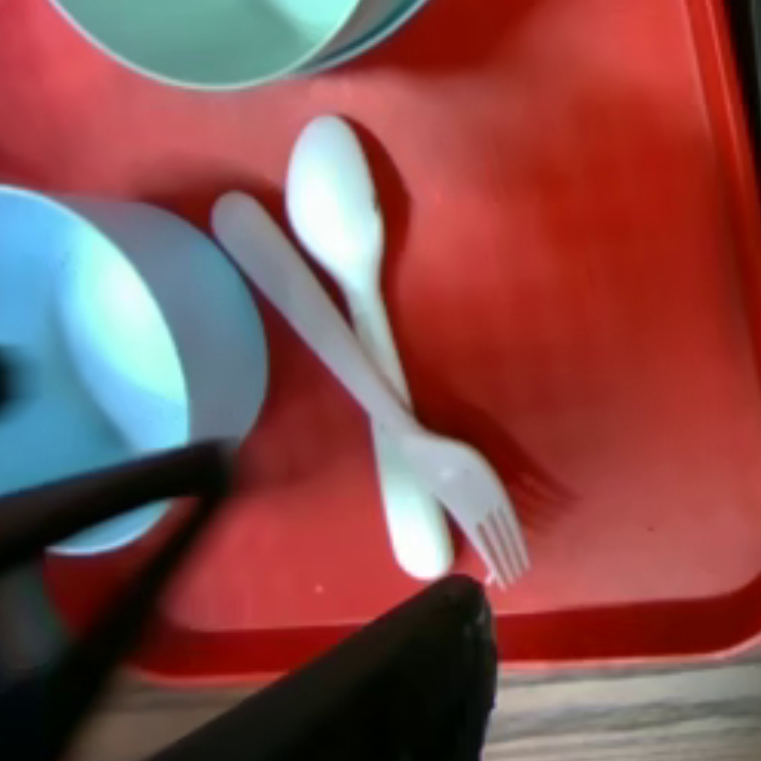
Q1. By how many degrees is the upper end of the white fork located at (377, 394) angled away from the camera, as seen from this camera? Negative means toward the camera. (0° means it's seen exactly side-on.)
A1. 11

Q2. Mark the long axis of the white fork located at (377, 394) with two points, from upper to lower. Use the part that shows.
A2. (212, 203) and (530, 569)

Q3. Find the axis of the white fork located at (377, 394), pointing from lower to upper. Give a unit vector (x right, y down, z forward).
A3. (-0.61, -0.77, 0.20)

